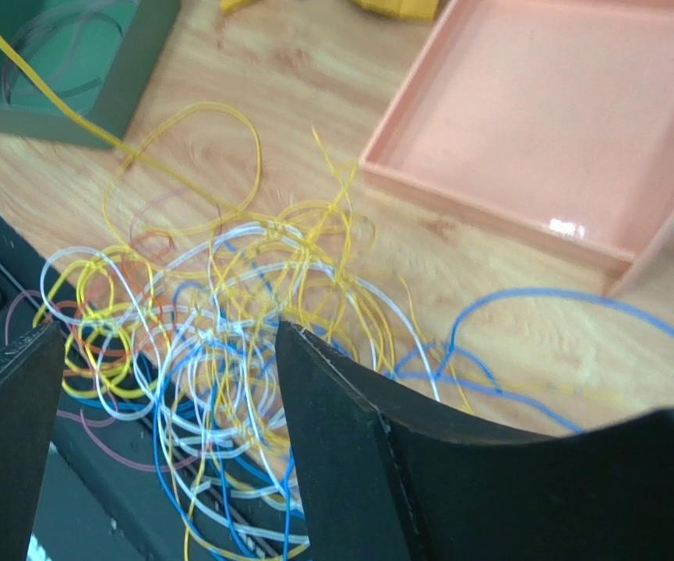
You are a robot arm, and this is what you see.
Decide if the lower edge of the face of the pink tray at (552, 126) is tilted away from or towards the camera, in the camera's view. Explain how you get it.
Normal (right, down, forward): [-0.07, -0.32, -0.95]
Result: towards the camera

